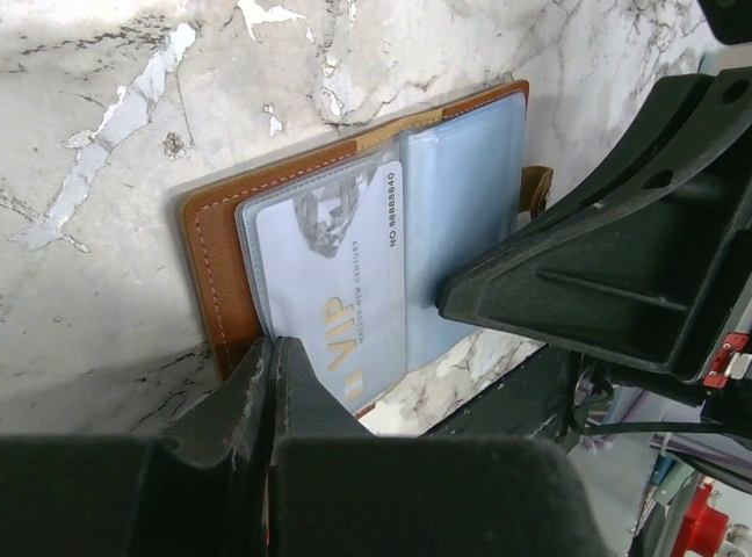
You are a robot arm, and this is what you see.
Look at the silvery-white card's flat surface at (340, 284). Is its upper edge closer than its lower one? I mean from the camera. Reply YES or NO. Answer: YES
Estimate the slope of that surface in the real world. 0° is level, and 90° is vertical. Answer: 2 degrees
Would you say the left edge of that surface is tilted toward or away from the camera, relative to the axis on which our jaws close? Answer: toward the camera
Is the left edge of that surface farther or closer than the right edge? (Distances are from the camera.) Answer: closer
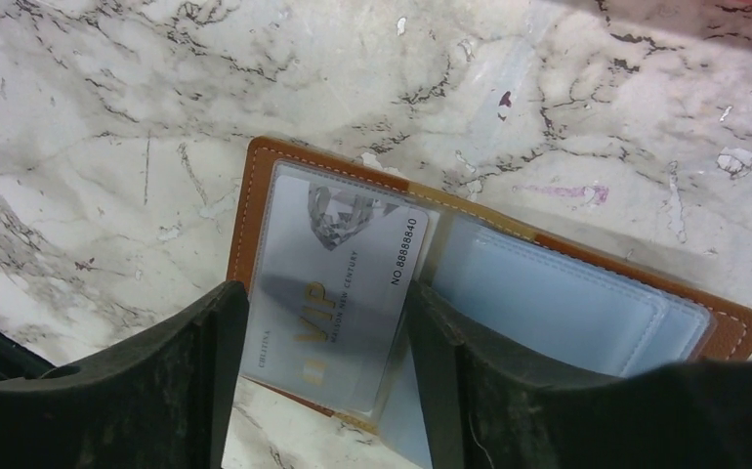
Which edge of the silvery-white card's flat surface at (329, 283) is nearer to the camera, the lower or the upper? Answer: the upper edge
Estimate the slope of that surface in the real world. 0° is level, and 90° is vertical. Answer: 5 degrees
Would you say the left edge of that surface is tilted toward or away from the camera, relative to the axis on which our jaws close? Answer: away from the camera
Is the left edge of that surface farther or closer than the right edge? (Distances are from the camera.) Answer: farther
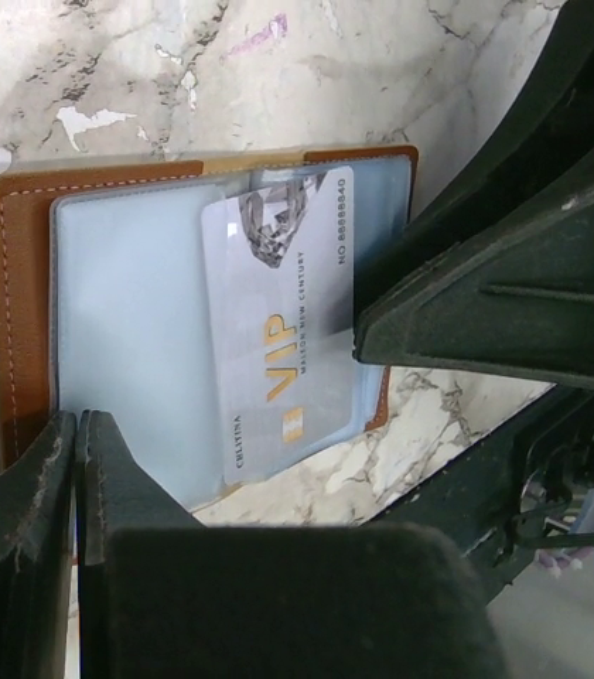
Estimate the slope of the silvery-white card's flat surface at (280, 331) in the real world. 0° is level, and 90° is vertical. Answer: 3 degrees
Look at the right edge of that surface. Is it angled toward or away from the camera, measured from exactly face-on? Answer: away from the camera
